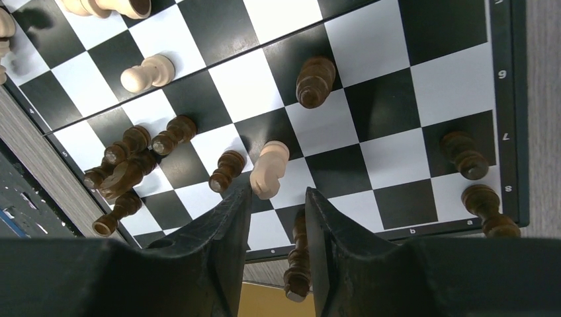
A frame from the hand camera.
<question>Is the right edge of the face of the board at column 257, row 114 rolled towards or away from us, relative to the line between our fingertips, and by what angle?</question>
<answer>Towards by 10°</answer>
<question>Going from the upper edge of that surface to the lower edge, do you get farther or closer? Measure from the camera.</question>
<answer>Farther</answer>
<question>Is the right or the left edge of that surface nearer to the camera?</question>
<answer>Right</answer>
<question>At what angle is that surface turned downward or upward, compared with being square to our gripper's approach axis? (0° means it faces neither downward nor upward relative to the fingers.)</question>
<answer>Up by 21°</answer>
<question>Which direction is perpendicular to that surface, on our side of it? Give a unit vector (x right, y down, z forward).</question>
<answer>[-0.19, 0.48, -0.86]</answer>
